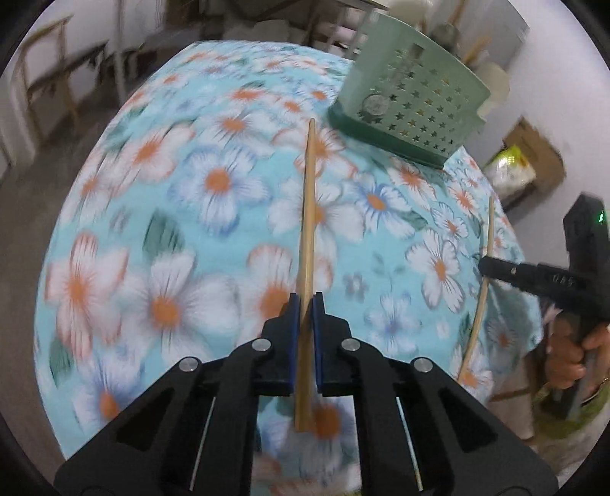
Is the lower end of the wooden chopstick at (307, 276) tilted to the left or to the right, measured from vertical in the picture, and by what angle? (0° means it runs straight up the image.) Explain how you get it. Ends: lower (302, 431); upper (311, 118)
Result: 2 deg left
